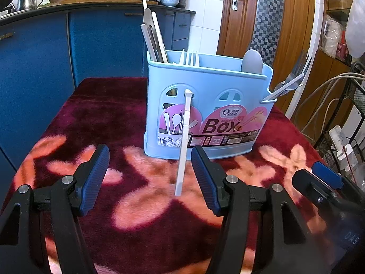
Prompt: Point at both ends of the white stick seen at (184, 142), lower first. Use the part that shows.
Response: (177, 196) and (188, 89)

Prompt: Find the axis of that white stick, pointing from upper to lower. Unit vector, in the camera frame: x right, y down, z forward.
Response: [-0.09, 0.99, -0.13]

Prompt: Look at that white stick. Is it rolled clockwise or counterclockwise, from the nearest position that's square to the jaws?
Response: Clockwise.

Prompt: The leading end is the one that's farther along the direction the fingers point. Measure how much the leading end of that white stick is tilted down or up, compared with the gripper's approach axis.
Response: Up by 57 degrees.

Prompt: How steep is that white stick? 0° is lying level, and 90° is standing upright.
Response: 42 degrees.

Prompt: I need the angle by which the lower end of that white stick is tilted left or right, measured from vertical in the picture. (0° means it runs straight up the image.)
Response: Left by 6 degrees.

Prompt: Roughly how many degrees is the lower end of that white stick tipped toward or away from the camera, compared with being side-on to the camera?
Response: Toward by 6 degrees.

